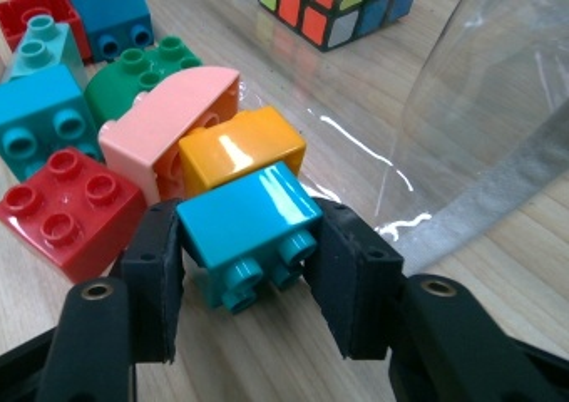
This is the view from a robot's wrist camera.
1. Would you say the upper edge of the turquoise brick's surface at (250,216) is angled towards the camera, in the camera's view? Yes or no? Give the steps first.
Normal (right, down, forward): (0.11, -0.49, -0.86)
Result: No
